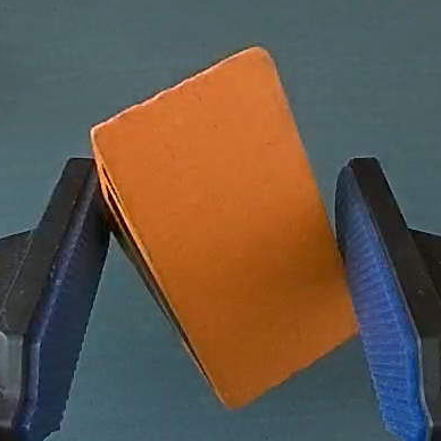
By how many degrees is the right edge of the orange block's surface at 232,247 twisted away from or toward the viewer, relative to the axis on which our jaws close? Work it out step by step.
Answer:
Normal (right, down, forward): (0.37, 0.37, -0.85)
Line between the fingertips: (1.00, 0.00, 0.00)
Result: 22° away.
